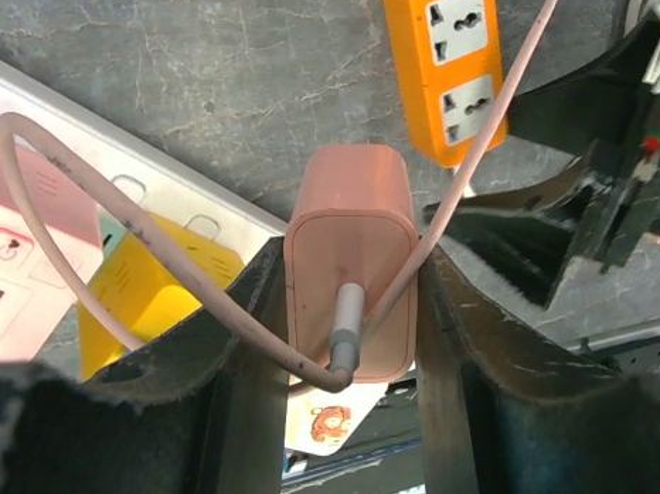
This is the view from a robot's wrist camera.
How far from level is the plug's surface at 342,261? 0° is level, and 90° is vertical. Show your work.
Normal (right, down, forward): x=-0.03, y=0.38, z=-0.93
Up: x=0.41, y=0.49, z=-0.77
Result: 28°.
